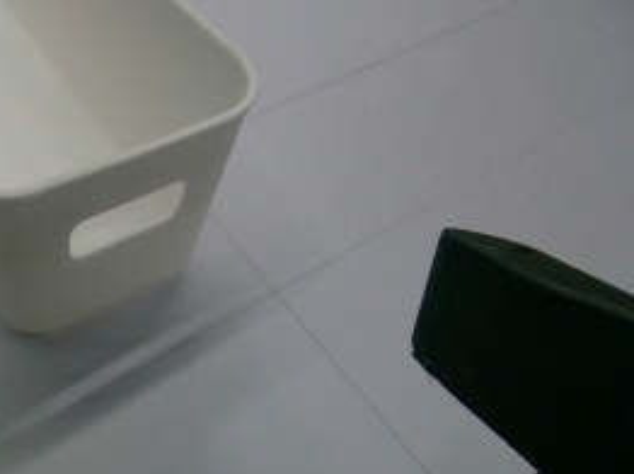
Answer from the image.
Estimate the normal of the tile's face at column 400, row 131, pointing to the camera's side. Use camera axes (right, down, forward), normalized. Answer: x=0.32, y=-0.58, z=-0.75
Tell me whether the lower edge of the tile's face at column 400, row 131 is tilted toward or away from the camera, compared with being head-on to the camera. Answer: Toward
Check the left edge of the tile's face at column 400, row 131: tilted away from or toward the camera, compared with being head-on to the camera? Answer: Toward
